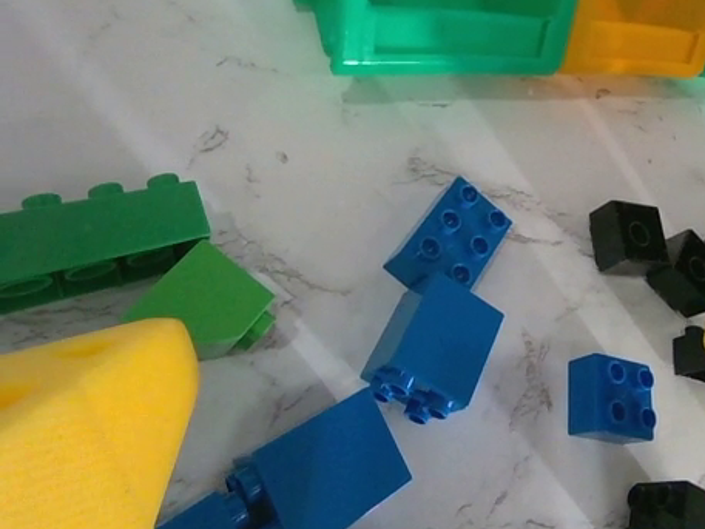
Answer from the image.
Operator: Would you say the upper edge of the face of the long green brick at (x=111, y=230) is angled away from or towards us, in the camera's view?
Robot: away from us
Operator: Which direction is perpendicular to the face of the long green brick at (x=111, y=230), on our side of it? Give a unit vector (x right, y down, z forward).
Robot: (0.31, -0.31, -0.90)
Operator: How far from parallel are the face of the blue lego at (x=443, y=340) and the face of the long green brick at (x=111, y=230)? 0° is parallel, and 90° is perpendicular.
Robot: 0 degrees
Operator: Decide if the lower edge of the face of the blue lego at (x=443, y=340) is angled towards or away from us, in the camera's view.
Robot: towards us
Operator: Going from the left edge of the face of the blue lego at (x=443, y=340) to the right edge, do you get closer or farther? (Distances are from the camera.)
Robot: farther
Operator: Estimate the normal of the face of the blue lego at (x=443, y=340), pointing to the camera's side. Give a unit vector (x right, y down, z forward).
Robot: (0.31, -0.30, -0.90)
